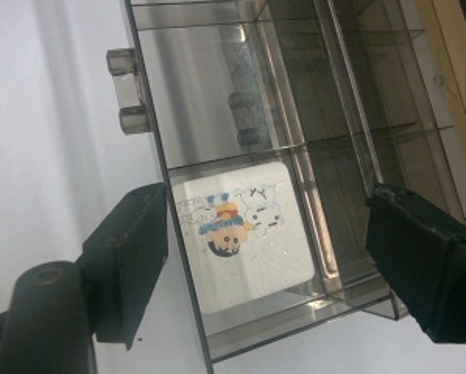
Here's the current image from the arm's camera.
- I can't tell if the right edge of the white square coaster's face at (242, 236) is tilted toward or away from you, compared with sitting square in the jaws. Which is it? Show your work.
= Normal (right, down, forward): x=0.25, y=-0.13, z=-0.96
Line between the fingertips: x=1.00, y=0.01, z=0.00
Result: away
